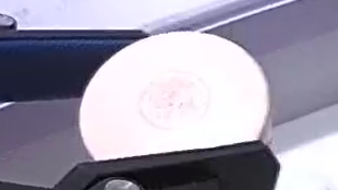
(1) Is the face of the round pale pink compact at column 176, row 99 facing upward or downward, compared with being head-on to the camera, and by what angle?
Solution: 39° upward
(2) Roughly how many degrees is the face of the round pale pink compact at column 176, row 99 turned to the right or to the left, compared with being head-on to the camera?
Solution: 12° to the left
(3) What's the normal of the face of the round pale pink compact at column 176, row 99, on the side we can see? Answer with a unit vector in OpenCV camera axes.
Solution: x=-0.18, y=-0.63, z=-0.76
